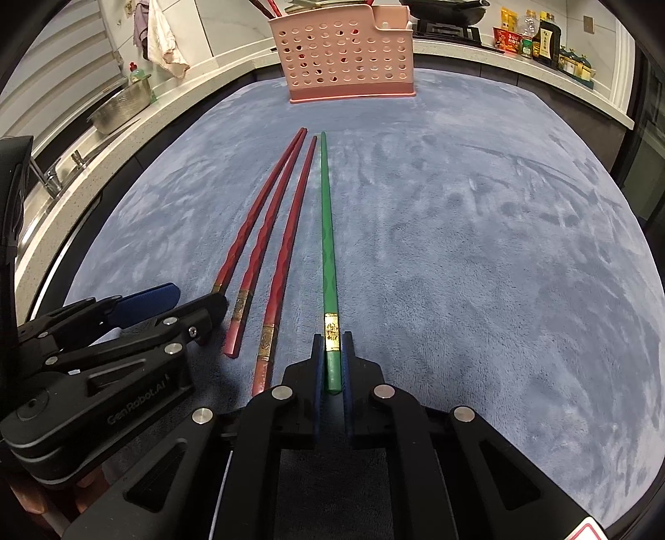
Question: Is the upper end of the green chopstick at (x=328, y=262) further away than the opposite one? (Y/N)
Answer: Y

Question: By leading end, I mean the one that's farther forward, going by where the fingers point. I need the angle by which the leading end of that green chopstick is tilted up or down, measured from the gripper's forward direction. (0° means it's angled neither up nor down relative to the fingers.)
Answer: Up by 43°

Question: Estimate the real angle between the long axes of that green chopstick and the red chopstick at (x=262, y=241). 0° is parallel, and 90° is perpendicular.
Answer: 8°

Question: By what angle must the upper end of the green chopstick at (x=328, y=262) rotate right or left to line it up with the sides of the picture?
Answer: Turn it right by 3°

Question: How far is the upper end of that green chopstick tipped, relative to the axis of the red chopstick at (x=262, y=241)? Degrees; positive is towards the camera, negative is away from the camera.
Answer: -1

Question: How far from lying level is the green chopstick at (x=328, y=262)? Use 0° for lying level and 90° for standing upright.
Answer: 1°

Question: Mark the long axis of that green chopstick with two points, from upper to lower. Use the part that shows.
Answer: (x=323, y=132) and (x=334, y=393)

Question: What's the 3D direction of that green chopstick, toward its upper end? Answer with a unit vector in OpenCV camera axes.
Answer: [-0.04, -0.82, 0.57]

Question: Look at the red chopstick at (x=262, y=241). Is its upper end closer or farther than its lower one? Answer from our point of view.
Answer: Farther

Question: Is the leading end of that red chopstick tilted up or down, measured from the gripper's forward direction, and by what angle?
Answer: Up by 44°

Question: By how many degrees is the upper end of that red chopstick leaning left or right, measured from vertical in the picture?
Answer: Right by 18°

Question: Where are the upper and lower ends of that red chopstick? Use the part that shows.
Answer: (x=305, y=129) and (x=230, y=357)

